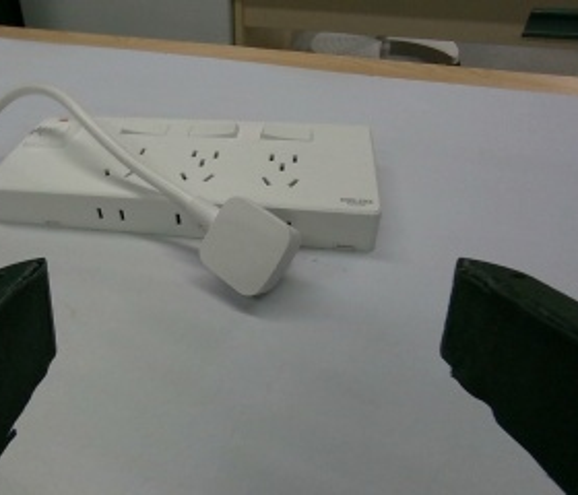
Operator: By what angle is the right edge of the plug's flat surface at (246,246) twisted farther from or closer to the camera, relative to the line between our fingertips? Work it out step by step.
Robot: Normal (right, down, forward): x=-0.33, y=0.03, z=-0.95
Line between the fingertips: x=0.98, y=0.01, z=0.18
Result: closer by 30 degrees
